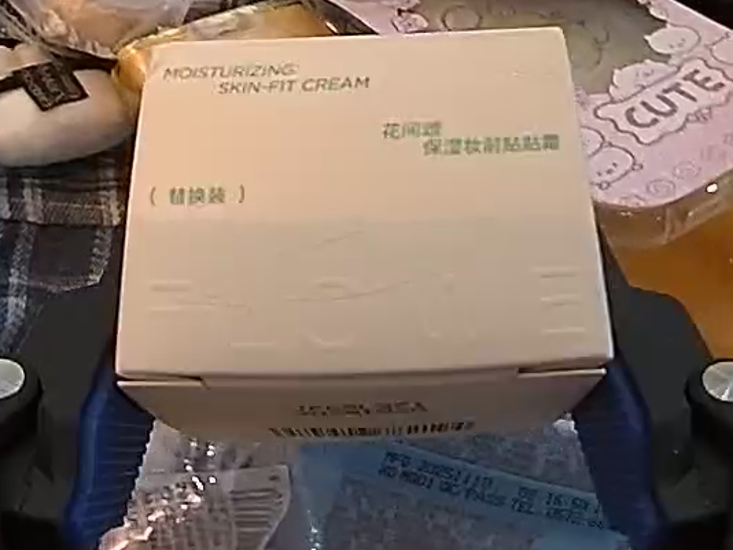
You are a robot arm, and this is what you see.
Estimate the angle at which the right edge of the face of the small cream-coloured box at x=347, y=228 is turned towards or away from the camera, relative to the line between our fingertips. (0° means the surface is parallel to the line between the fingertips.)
towards the camera by 2°
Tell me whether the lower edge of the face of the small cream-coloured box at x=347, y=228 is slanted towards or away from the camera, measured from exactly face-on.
towards the camera
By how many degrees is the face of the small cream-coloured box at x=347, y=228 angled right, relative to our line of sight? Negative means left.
-2
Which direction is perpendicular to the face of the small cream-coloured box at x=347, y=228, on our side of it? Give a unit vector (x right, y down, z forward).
[-0.02, -0.27, -0.96]
